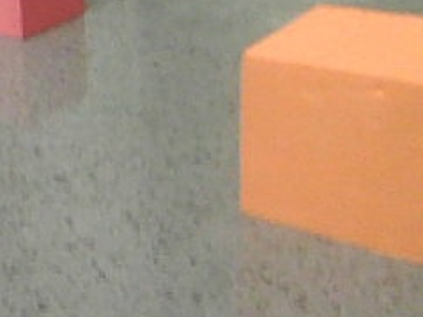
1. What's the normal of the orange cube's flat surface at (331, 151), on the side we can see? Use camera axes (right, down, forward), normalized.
x=-0.48, y=0.41, z=-0.78
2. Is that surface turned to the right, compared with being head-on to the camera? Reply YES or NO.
NO
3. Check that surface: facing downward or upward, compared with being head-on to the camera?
down
